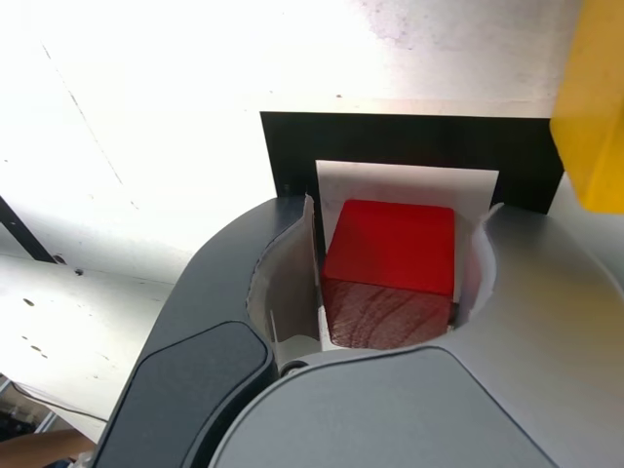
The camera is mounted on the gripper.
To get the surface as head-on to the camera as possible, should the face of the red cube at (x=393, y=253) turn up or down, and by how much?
Turn it down by 43 degrees.
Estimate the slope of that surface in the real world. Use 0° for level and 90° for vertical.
89 degrees.
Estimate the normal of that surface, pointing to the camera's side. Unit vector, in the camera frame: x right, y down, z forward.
(-0.10, -0.72, -0.68)
